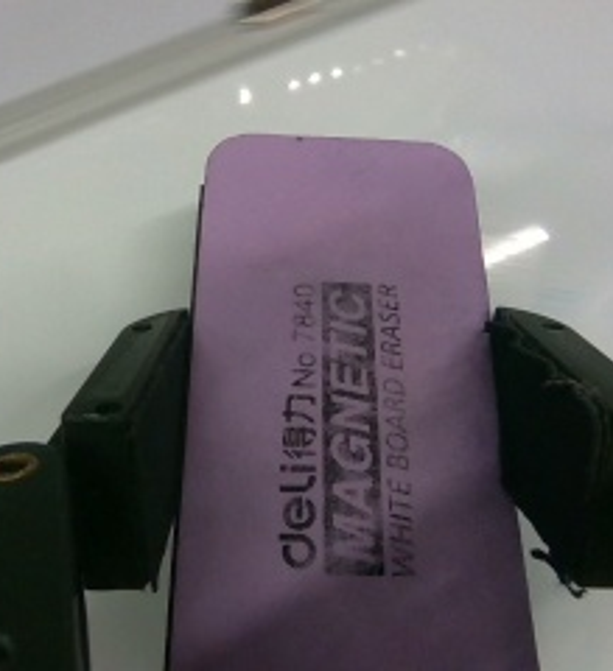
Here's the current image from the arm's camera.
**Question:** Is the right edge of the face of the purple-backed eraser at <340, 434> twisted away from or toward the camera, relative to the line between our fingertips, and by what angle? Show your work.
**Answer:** Normal (right, down, forward): [0.08, -0.40, -0.91]
Line between the fingertips: [1.00, 0.01, 0.04]
Result: 2° away from the camera.

